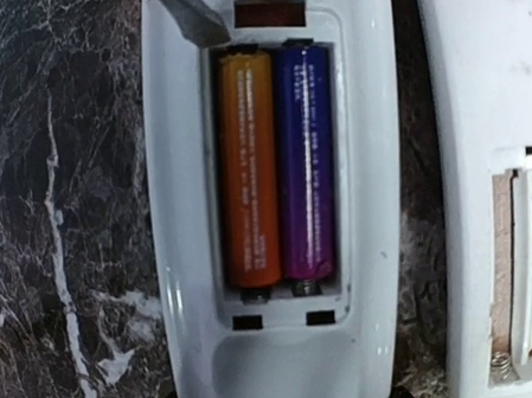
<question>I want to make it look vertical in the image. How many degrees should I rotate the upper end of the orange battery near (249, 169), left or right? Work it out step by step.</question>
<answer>Ends: upper (245, 51); lower (254, 287)
Result: Turn it 2° right.</answer>
